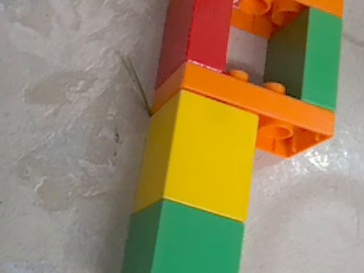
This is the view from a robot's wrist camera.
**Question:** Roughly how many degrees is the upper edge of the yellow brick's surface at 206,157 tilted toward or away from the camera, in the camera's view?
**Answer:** 17 deg away from the camera

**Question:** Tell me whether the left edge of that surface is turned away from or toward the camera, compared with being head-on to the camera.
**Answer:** Toward the camera

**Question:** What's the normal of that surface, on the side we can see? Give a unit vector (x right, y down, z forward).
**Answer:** x=0.34, y=-0.30, z=-0.89

